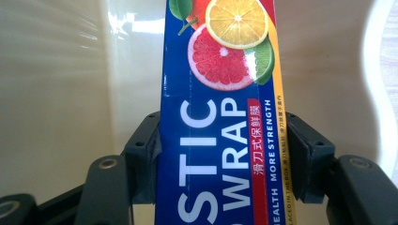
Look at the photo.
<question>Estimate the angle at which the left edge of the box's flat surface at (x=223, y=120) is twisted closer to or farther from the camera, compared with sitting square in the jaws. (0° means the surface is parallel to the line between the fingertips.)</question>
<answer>0°</answer>
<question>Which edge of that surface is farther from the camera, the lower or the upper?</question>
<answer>the upper edge</answer>
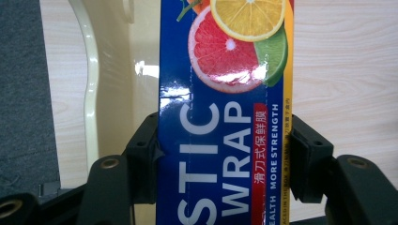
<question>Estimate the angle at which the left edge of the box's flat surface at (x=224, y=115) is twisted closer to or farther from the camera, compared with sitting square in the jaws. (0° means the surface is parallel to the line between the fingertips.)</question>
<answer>0°</answer>
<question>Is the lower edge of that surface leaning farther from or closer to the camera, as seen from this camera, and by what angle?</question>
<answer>0°</answer>
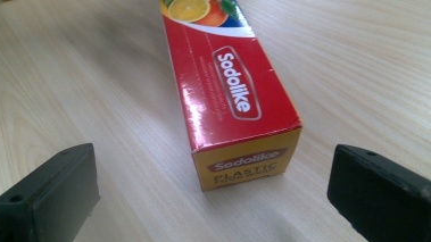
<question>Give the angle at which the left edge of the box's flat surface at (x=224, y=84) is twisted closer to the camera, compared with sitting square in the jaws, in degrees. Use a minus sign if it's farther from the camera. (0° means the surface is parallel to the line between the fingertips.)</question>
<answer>-9</answer>
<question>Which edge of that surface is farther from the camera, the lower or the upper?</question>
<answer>the upper edge</answer>
